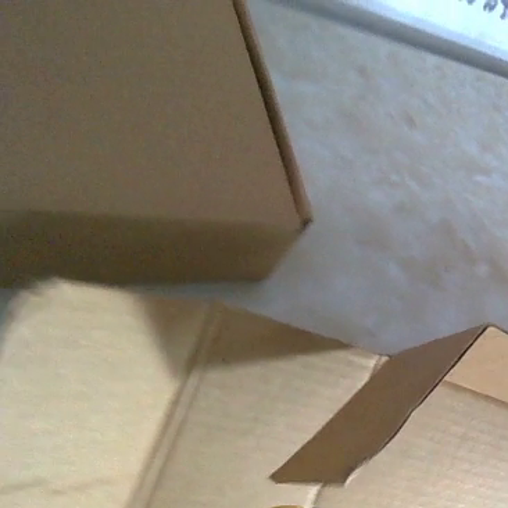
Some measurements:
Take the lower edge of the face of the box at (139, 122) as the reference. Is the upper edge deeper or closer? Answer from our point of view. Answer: deeper
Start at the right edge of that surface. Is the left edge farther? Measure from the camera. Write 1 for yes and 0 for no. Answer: 0
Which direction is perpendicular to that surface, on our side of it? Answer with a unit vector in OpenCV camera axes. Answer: (0.36, -0.50, -0.79)
